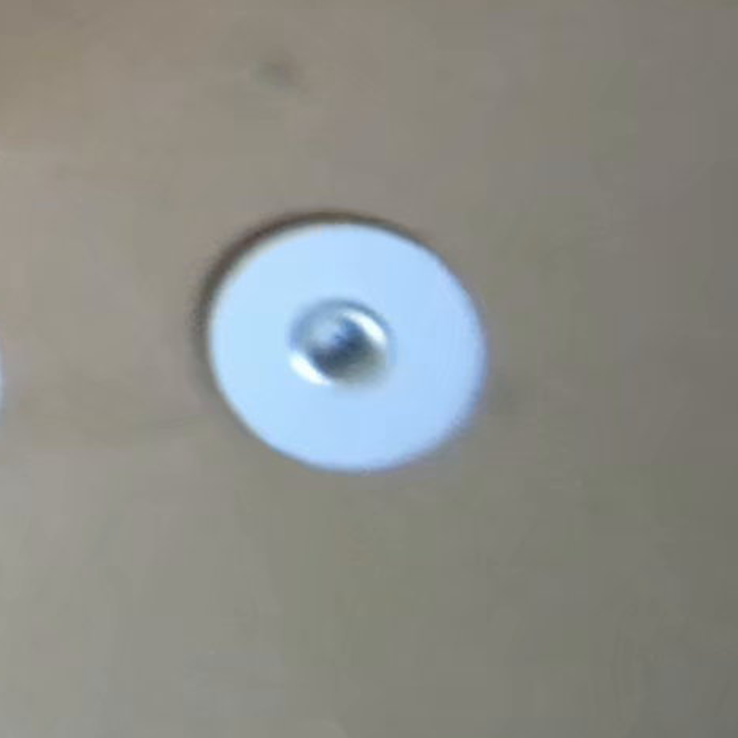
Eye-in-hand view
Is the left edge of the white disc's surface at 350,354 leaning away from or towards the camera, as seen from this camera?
towards
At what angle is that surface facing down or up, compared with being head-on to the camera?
22° down
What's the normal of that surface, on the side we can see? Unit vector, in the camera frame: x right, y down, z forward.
(0.50, 0.33, -0.80)
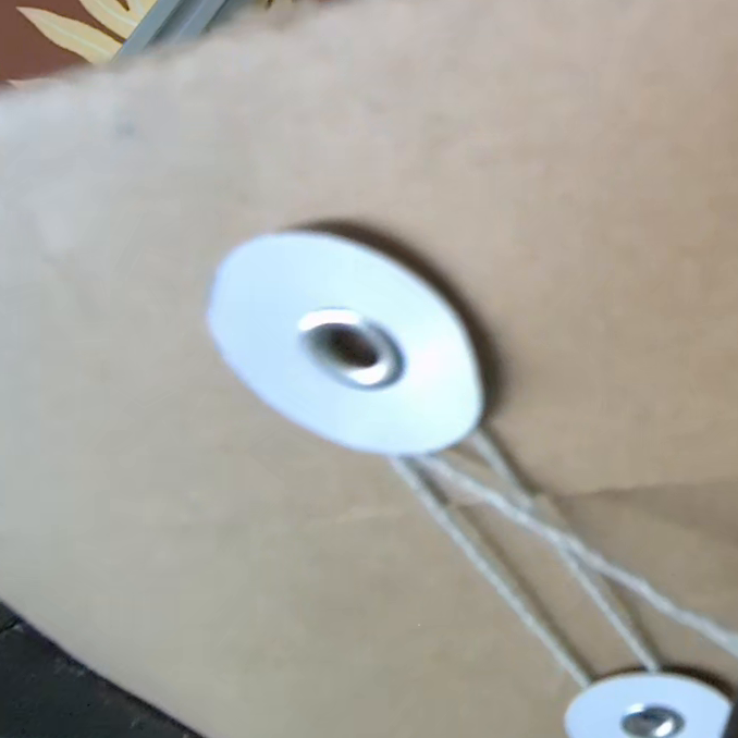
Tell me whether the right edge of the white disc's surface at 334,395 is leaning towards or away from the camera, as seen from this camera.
towards
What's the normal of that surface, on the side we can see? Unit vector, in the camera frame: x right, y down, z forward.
(-0.49, 0.64, -0.59)
